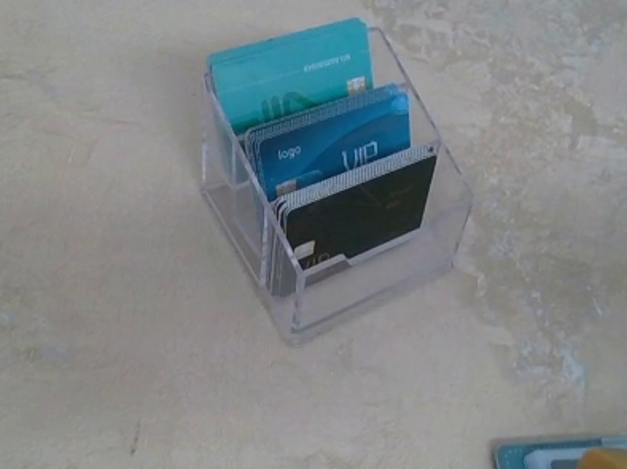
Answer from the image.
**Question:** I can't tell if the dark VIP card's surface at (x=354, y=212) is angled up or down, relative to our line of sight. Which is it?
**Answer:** Down

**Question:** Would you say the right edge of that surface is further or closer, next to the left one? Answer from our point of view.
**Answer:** Further

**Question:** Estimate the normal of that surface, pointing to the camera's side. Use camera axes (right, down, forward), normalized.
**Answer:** [0.56, 0.57, -0.60]

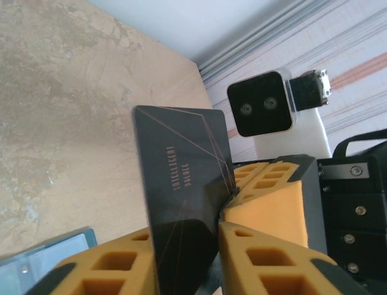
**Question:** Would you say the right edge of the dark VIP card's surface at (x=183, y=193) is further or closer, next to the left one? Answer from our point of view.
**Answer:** Further

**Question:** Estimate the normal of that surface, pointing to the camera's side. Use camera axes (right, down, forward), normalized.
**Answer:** [0.80, -0.11, -0.59]

